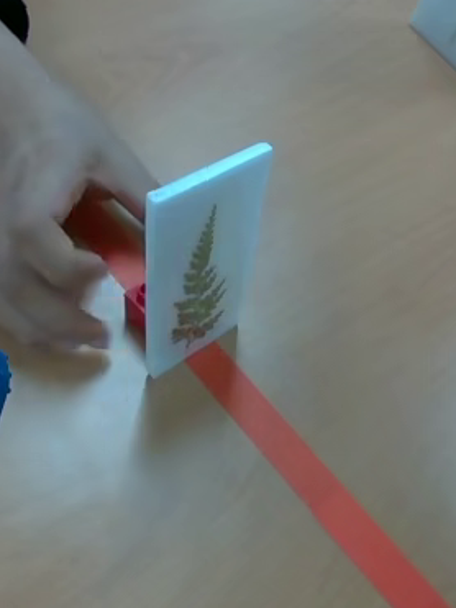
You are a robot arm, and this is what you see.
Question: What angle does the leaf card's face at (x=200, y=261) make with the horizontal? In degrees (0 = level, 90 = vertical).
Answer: 84°

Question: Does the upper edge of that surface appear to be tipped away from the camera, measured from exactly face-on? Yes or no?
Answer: No

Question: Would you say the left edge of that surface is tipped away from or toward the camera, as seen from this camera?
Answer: Toward

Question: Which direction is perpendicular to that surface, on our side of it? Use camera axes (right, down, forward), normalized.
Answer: x=0.61, y=0.67, z=-0.43

